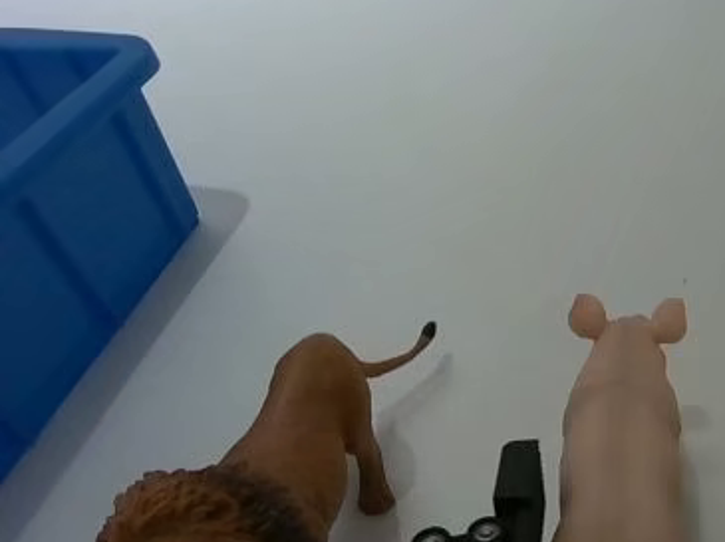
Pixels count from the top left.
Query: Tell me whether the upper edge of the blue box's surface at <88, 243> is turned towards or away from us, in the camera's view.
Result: Towards us.
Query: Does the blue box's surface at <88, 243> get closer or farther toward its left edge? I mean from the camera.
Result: Closer.
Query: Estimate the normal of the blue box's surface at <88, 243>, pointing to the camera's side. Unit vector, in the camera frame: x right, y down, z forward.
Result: (0.93, 0.11, -0.36)
